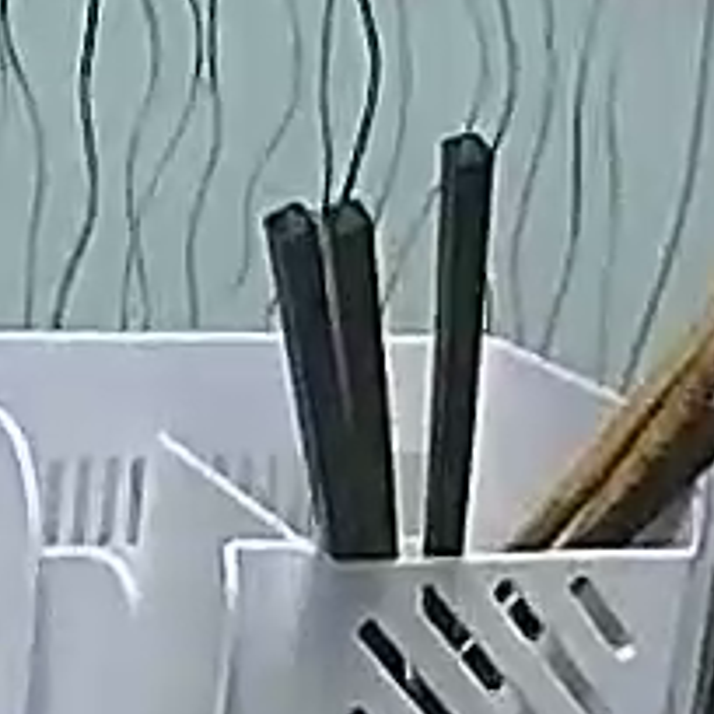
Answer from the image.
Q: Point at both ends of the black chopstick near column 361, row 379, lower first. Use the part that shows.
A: column 372, row 562 and column 348, row 197
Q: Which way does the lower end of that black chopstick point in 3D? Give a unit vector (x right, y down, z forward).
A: [0.04, 0.64, 0.77]
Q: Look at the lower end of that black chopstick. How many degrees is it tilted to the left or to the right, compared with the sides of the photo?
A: 4° to the right
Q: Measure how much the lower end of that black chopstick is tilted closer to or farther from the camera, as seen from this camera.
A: 51° farther from the camera
